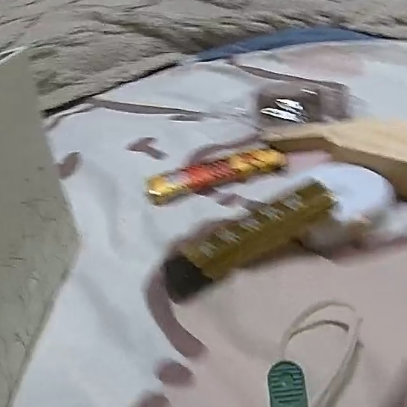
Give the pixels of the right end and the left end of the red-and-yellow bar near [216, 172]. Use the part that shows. [286, 154] and [147, 195]
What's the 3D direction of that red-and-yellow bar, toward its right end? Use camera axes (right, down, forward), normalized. [0.93, -0.30, 0.20]
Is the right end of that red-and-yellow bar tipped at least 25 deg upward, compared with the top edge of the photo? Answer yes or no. no
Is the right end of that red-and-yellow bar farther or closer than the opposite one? farther
